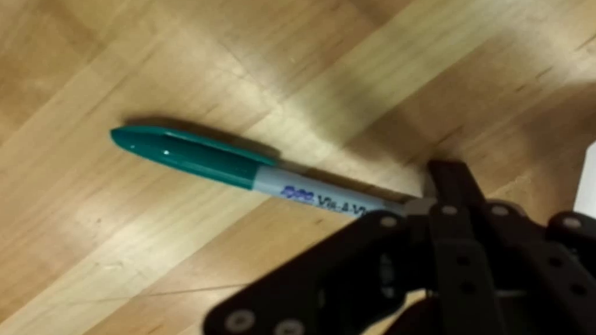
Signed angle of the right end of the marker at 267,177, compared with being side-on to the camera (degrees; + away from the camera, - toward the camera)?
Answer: 2
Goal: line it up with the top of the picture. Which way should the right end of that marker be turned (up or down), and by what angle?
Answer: turn it 17 degrees up
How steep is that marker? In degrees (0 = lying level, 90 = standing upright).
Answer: 6 degrees
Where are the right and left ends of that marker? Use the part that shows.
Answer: 401,218 and 111,129
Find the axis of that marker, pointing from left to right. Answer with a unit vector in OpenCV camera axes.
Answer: [0.95, 0.31, 0.09]
